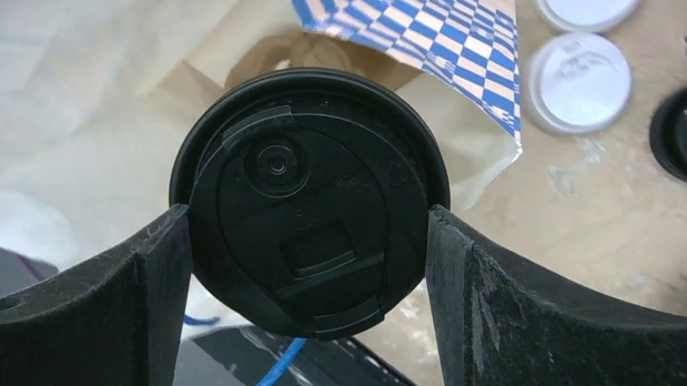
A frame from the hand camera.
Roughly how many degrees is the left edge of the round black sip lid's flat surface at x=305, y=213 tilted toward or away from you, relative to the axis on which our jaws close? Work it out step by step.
Normal (right, down, forward): (0.01, 0.29, -0.96)
Line between the fingertips: (1.00, 0.00, 0.06)
Result: away from me by 3°
